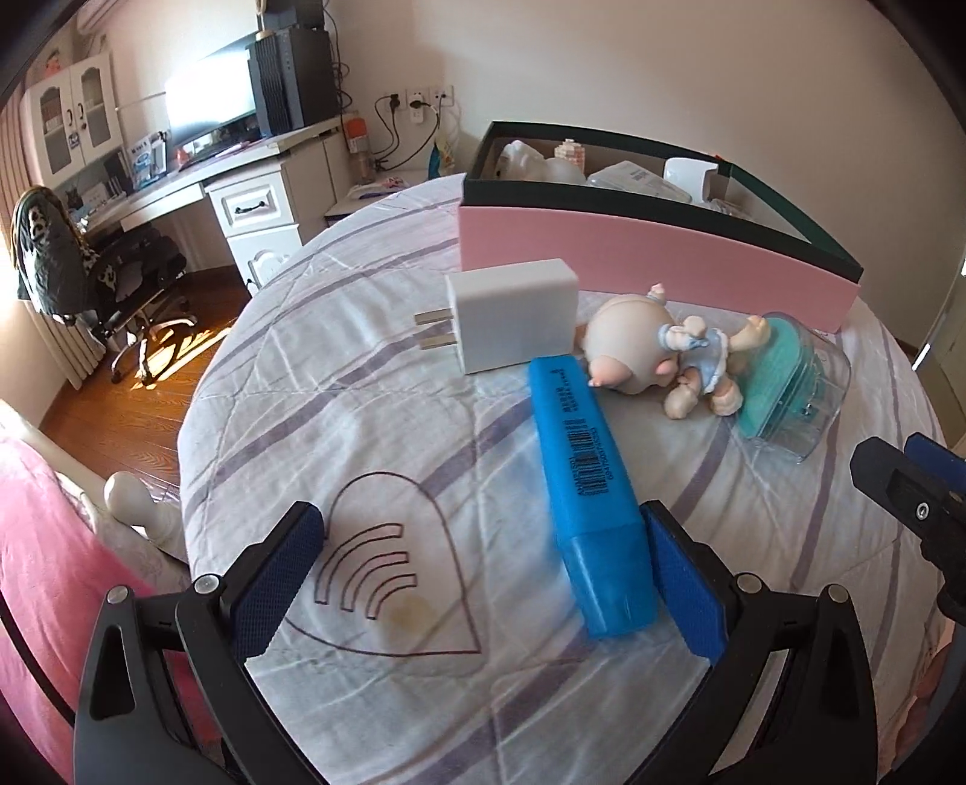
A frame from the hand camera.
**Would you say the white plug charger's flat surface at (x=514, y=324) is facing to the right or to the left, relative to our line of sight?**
right

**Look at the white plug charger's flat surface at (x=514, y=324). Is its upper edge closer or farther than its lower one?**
closer

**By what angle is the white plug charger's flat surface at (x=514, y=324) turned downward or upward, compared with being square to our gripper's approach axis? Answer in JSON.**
{"direction": "down", "degrees": 25}

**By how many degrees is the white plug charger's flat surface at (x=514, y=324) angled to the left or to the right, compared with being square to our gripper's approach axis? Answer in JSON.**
{"direction": "right", "degrees": 13}

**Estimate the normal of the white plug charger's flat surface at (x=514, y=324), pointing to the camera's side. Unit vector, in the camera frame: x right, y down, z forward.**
x=0.23, y=0.62, z=-0.75

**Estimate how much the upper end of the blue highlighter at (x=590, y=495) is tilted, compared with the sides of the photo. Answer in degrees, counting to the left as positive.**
14

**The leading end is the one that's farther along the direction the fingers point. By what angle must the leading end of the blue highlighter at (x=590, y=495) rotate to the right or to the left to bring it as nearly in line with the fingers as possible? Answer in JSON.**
{"turn": "right", "degrees": 5}

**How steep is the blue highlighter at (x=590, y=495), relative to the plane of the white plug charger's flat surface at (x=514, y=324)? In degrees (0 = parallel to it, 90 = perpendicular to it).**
78°

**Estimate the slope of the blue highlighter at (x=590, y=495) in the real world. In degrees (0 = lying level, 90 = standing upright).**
1°

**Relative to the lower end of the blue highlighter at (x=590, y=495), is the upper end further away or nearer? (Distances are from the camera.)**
further away

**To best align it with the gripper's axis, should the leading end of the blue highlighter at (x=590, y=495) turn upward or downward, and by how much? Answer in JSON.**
{"turn": "down", "degrees": 34}

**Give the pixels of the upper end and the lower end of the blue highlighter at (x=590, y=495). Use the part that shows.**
(x=550, y=353) and (x=620, y=638)

